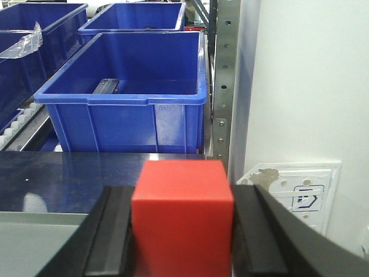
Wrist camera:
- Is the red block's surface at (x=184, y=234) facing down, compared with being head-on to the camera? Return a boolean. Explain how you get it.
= Normal (right, down, forward): (0.05, 0.45, -0.89)
Result: true
